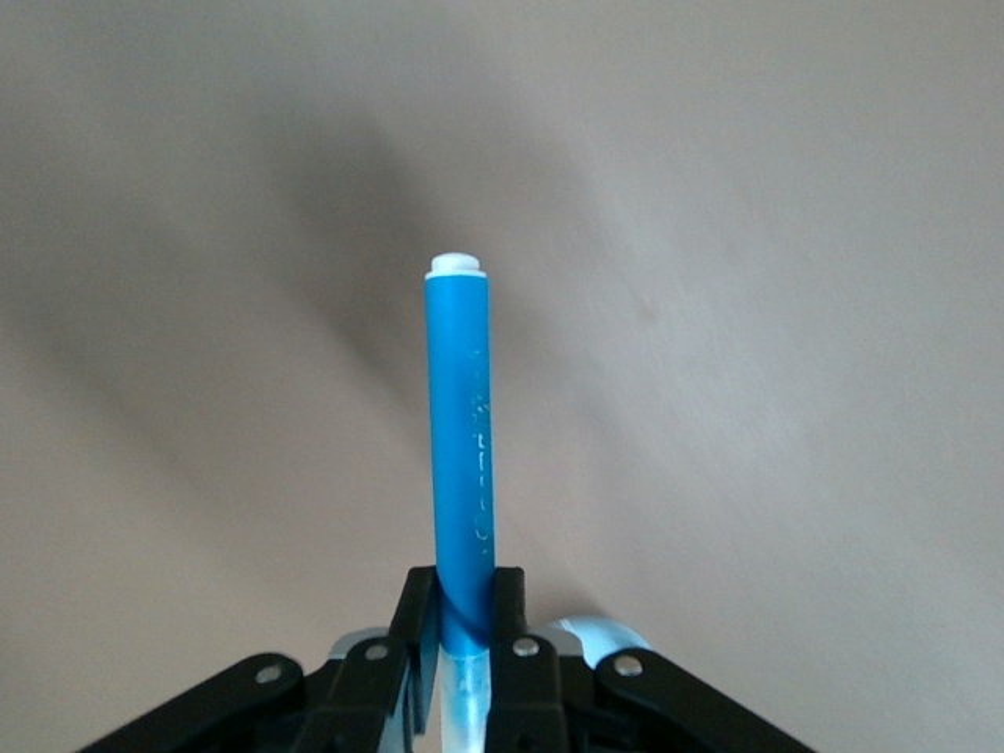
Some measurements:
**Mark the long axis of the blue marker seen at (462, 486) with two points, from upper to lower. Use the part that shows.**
(458, 253) and (466, 751)

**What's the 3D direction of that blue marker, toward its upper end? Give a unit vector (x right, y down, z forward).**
x=-0.01, y=-1.00, z=-0.03

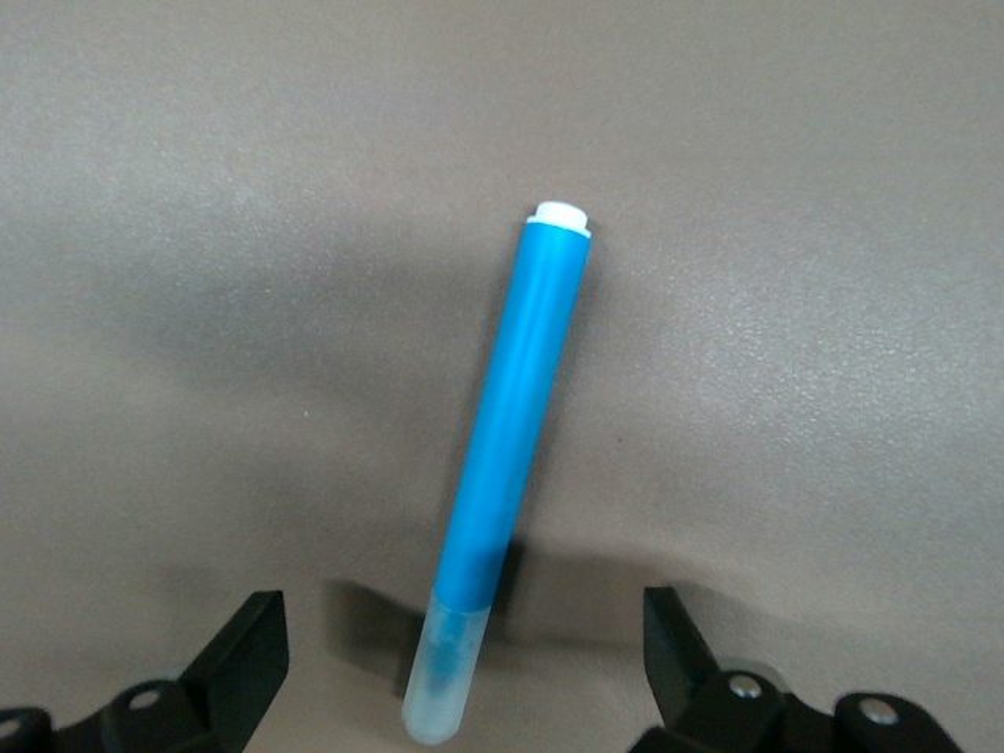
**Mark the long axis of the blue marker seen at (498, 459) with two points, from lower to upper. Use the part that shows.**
(424, 743) and (565, 203)

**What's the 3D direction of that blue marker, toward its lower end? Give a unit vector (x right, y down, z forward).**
x=-0.25, y=0.96, z=0.12

